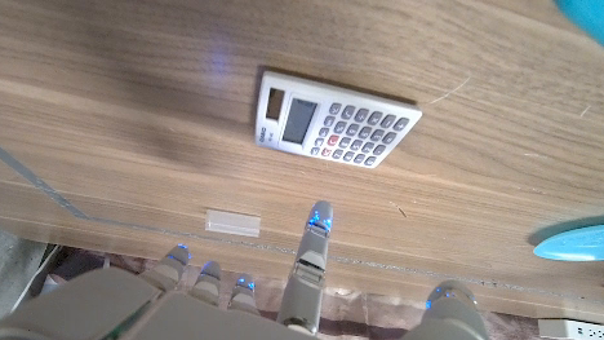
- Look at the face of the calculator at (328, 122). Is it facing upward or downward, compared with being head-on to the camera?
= down
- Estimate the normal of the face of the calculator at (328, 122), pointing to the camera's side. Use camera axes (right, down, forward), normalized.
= x=-0.08, y=0.83, z=-0.56
